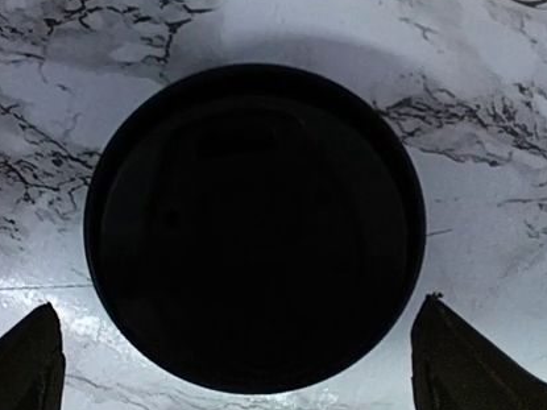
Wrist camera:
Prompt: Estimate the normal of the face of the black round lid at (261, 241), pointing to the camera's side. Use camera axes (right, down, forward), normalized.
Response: x=0.02, y=0.16, z=-0.99

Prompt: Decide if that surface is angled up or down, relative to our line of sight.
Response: Down

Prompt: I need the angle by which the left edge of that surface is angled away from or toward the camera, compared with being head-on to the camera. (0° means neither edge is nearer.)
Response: 0 degrees

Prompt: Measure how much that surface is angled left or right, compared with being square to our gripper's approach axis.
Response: 4 degrees left

